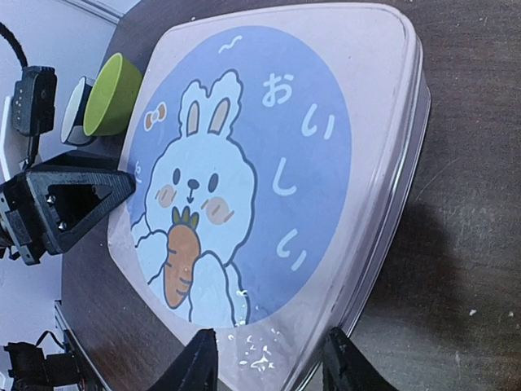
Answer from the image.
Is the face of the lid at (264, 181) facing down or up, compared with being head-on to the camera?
up
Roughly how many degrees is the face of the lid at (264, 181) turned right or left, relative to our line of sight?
left by 37 degrees
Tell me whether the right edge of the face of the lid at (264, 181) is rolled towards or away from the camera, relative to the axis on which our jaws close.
towards
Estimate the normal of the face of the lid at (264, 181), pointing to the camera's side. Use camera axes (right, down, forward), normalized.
[-0.61, -0.10, -0.79]
